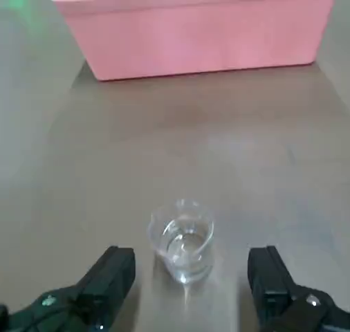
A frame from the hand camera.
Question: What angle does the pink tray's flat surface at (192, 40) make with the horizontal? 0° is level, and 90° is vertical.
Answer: 85°

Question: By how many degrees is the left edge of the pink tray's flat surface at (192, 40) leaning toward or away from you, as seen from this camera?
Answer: 0°

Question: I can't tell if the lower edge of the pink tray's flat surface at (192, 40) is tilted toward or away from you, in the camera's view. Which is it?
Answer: away

